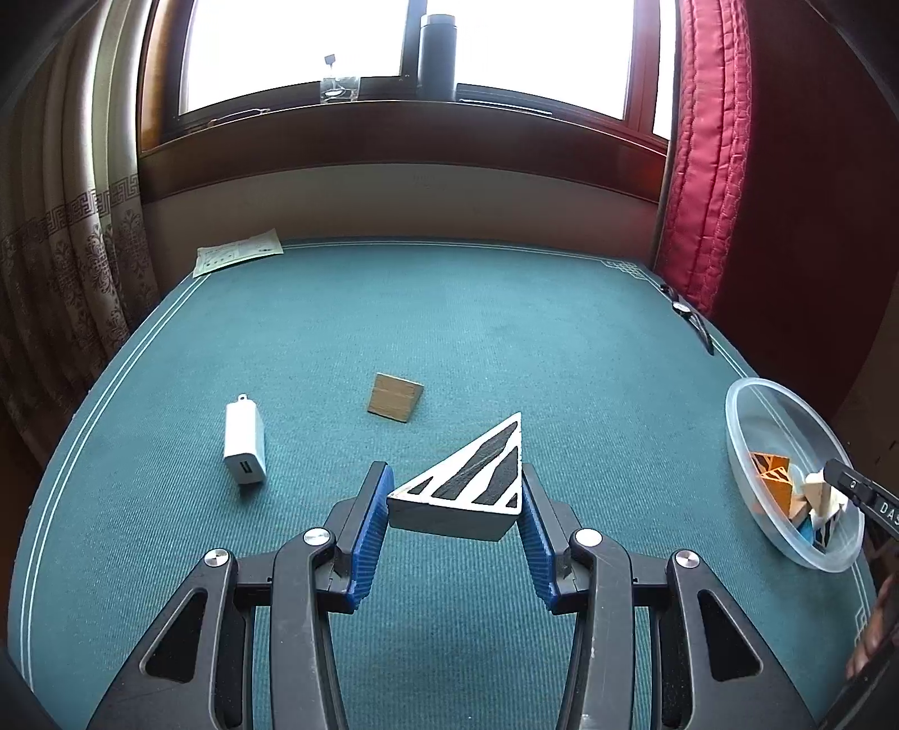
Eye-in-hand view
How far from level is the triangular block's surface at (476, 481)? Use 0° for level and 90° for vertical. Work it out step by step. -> Normal (right, down, forward): (0.07, -0.78, -0.62)
Up: (0.09, -0.78, -0.63)
Result: 1°
